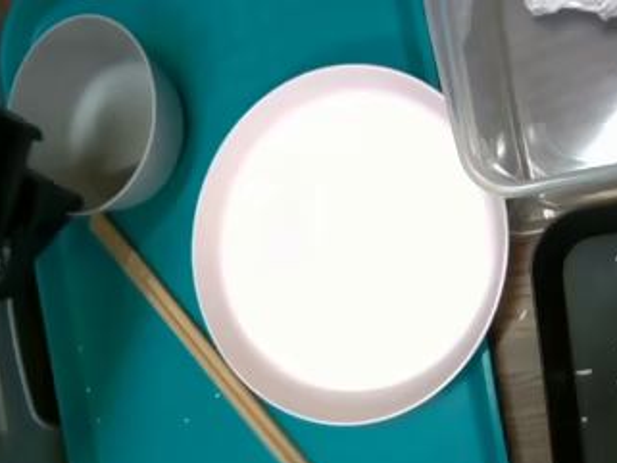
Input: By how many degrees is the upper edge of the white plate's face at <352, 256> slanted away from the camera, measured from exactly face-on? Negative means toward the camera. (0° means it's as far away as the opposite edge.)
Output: 3
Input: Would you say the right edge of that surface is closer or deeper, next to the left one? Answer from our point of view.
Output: Closer
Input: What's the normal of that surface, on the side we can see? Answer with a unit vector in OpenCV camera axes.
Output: (-0.45, -0.08, -0.89)
